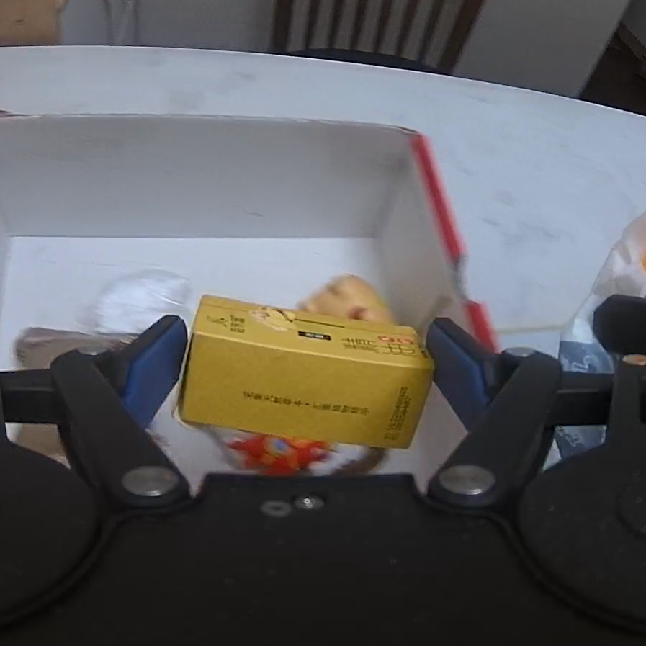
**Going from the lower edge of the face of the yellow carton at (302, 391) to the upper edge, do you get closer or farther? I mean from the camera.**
closer

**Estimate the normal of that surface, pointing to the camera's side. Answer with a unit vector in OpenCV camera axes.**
(0.08, 0.42, -0.90)

